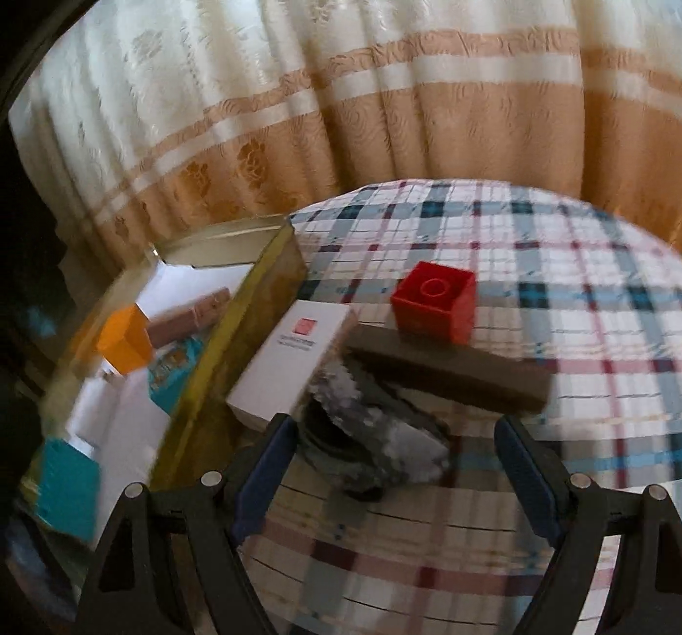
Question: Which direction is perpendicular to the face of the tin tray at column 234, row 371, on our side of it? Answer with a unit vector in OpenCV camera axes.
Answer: [0.95, 0.00, -0.33]

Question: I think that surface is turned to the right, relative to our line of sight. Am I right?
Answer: yes

